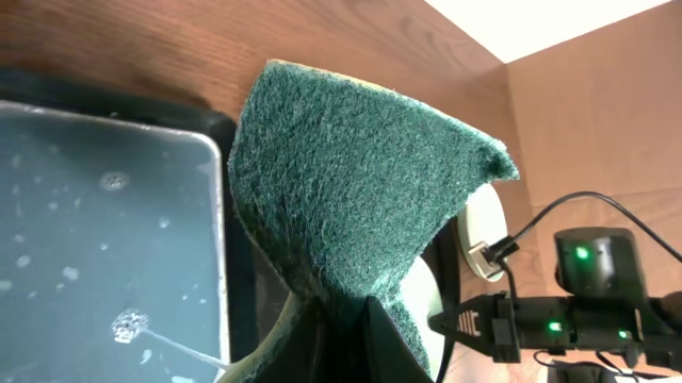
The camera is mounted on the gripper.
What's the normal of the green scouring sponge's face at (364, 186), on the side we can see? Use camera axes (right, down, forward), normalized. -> (0.11, 0.15, -0.98)
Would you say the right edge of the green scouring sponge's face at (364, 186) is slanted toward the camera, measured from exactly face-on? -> No
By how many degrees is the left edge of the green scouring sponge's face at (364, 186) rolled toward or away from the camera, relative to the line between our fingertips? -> 7 degrees toward the camera
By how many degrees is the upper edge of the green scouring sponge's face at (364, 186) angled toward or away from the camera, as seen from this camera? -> 8 degrees toward the camera
